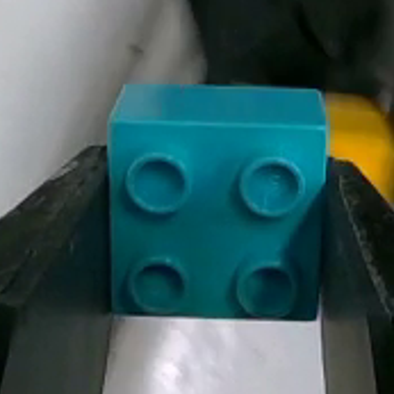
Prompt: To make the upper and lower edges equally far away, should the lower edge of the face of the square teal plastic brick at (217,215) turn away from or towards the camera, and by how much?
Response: Turn it 23 degrees towards the camera

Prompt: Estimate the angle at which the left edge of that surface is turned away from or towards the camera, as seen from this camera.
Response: 0 degrees

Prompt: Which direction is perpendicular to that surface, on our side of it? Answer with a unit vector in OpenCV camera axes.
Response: [-0.03, 0.38, -0.92]

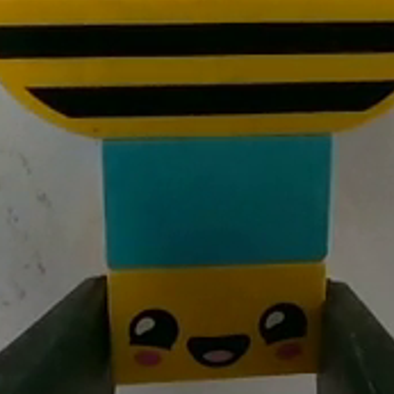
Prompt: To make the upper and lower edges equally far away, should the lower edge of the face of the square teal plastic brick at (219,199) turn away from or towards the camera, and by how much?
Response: Turn it 24 degrees towards the camera

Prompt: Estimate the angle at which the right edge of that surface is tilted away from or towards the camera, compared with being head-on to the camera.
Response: 6 degrees away

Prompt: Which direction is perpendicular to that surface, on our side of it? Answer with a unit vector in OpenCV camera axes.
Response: [0.07, 0.41, -0.91]

